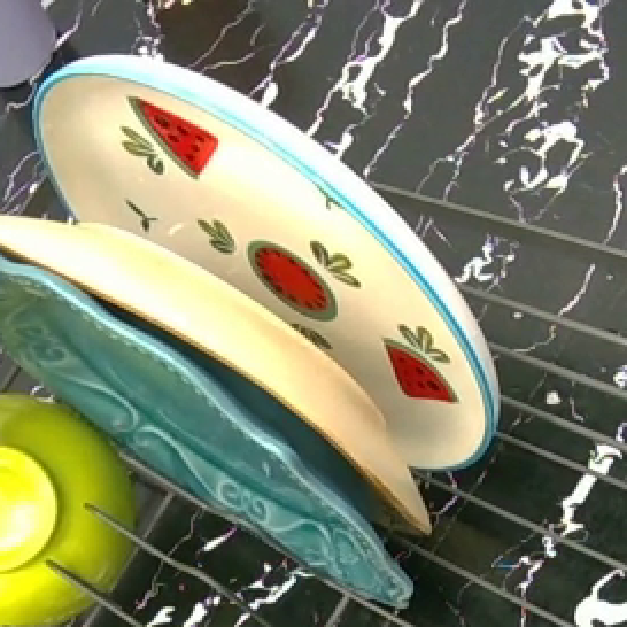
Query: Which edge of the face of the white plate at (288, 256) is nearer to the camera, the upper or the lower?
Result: upper
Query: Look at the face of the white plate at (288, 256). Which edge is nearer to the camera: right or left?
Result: right
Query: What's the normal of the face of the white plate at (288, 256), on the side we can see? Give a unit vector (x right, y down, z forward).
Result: x=-0.57, y=0.73, z=-0.38
